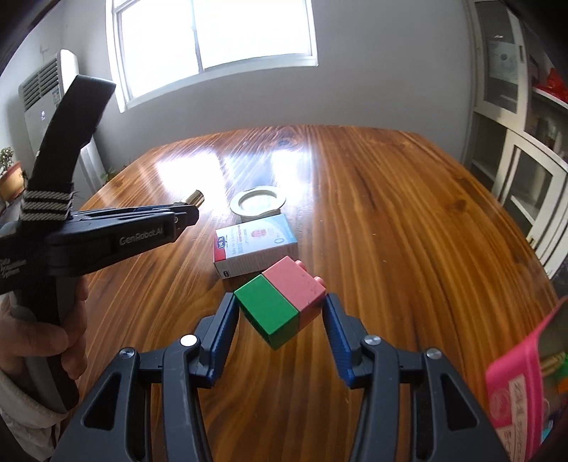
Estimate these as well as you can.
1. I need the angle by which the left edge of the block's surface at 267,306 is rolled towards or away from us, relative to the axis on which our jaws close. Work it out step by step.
Normal (right, down, forward): x=-0.02, y=-0.74, z=-0.67
Line between the fingertips: x=1.00, y=0.00, z=0.02
Result: away from us by 2 deg
